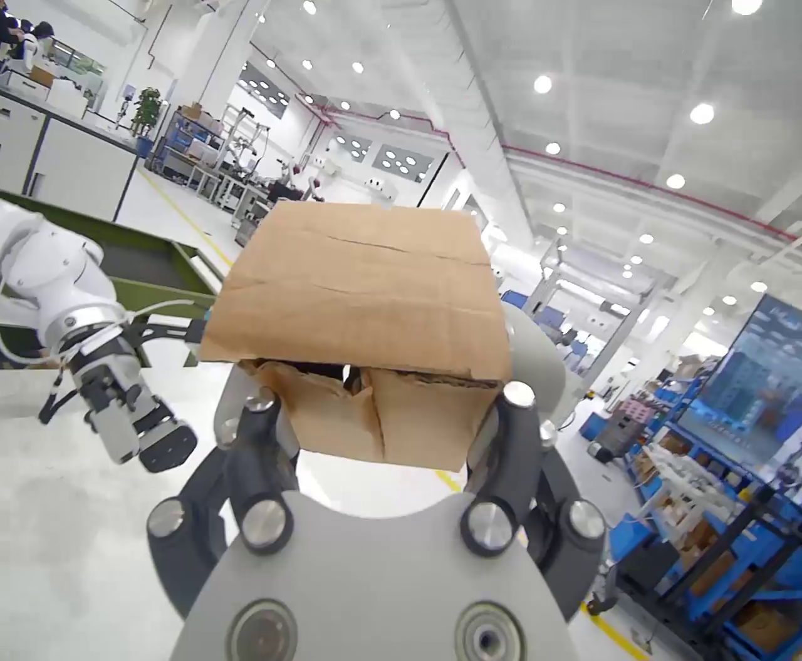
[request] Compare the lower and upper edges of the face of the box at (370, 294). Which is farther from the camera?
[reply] upper
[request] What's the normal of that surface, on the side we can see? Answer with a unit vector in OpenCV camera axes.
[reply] (0.03, -0.59, -0.81)
